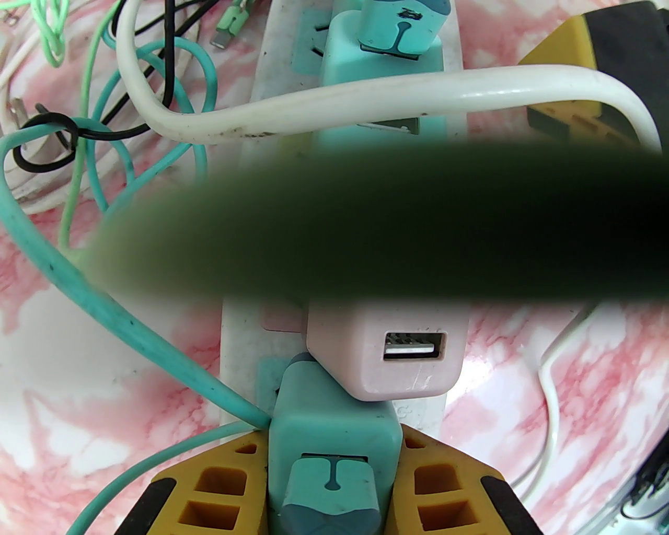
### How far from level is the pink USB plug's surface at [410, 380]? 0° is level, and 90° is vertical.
6 deg.

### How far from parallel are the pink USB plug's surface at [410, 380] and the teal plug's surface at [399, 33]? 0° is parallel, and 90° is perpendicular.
73 deg.

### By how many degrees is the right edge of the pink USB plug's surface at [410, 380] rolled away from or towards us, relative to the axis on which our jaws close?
1 deg towards.

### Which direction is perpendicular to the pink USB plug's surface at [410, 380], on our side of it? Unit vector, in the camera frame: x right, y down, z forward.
(0.06, 0.02, -1.00)

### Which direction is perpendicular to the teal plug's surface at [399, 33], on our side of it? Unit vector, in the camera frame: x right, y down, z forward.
(-0.08, 0.96, -0.27)

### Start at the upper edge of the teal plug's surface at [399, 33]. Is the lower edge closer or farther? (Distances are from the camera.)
Farther.

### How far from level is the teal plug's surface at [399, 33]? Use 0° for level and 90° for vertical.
75 deg.

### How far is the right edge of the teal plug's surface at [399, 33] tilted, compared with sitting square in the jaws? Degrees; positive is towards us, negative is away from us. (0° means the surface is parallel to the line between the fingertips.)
6

